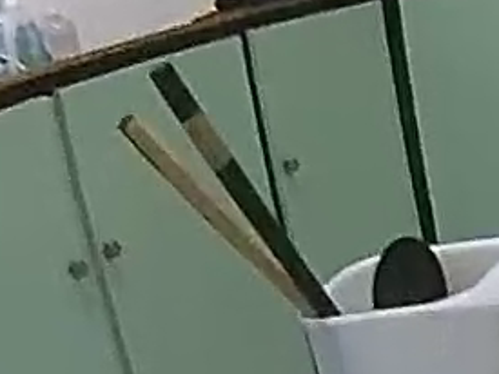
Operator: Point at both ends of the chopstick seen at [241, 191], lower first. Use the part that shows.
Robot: [331, 318] and [157, 63]
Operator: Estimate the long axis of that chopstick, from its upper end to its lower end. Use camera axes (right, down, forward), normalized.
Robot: (0.56, 0.77, 0.32)
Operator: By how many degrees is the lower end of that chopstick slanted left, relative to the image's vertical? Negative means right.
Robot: -34
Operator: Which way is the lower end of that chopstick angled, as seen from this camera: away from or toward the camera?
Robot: away
